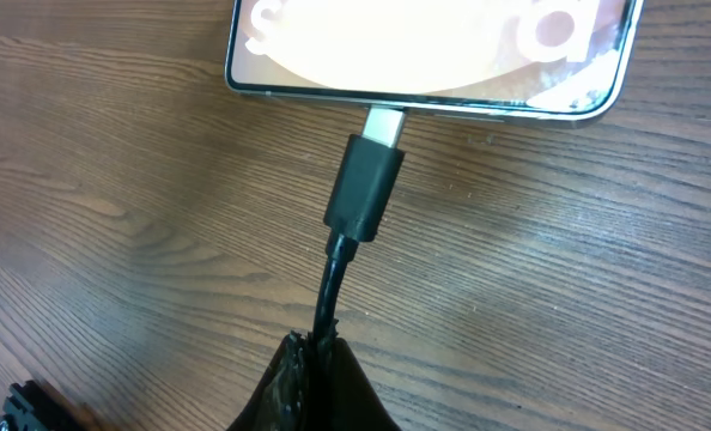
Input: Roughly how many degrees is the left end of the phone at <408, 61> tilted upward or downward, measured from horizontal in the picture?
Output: Up by 2°.
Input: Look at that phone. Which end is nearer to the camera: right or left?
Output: Right.
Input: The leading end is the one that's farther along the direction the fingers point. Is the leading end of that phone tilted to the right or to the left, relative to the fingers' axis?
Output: Left.
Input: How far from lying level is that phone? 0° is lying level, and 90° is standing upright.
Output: 2°.
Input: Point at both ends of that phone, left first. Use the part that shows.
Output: <224, 56> and <626, 69>
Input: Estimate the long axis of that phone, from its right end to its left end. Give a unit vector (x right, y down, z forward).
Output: [-0.91, -0.20, 0.36]
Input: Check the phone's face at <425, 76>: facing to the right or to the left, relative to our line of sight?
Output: Left.
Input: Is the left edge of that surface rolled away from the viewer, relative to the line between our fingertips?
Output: Yes.
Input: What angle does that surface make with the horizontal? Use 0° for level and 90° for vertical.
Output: 12°.
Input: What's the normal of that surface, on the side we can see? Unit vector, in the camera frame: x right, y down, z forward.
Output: [-0.37, 0.05, -0.93]
